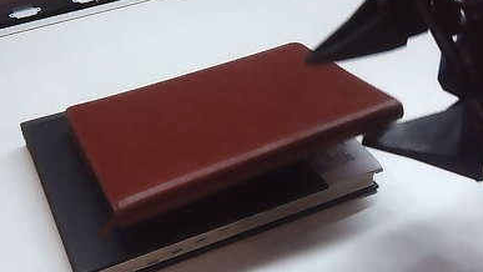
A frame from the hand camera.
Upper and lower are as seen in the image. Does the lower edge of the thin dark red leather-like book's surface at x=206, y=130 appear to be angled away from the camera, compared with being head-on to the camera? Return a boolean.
False
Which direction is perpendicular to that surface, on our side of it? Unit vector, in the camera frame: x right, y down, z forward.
x=0.03, y=-0.76, z=-0.64
